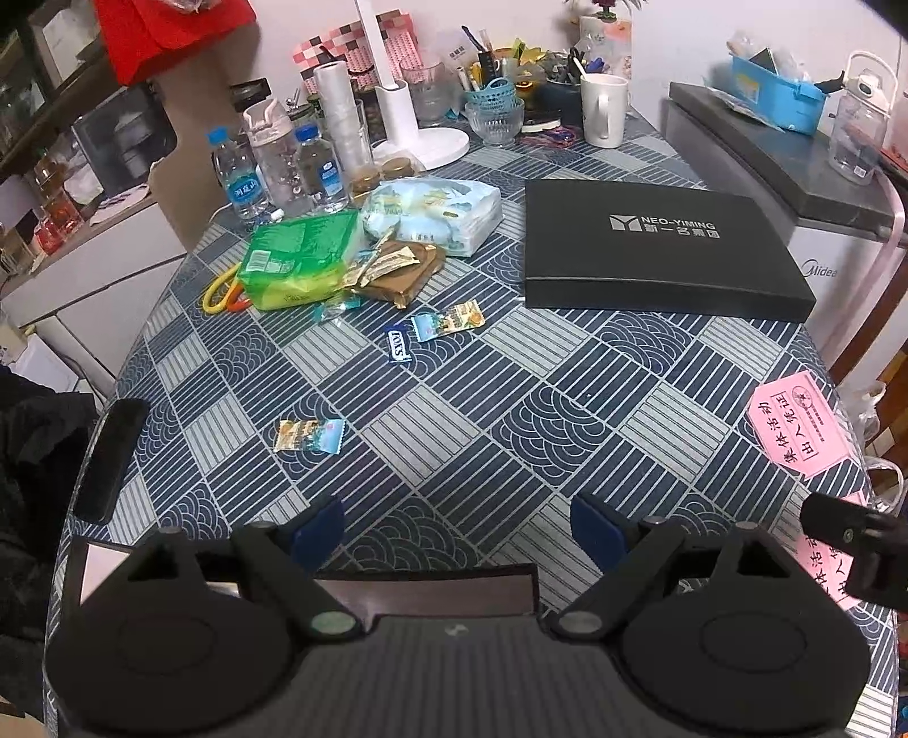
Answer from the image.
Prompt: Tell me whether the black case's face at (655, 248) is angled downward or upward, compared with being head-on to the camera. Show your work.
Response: Normal (right, down, forward): x=-0.15, y=-0.59, z=-0.79
Result: Up

